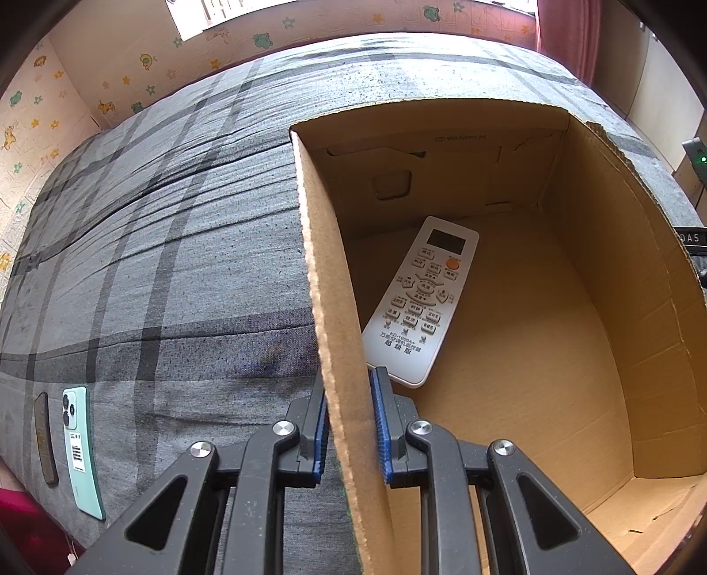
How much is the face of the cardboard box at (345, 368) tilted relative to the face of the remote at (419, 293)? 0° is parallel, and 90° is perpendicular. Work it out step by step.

Normal (right, down, forward): (0.93, -0.32, -0.20)
Other normal: (-0.11, -0.56, -0.82)
Result: 76°

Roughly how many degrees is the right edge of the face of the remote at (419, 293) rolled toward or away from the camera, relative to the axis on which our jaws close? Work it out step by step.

Normal (right, down, forward): (-0.11, -0.56, -0.82)
Line between the fingertips: (1.00, 0.01, 0.03)
Result: Toward by 8°

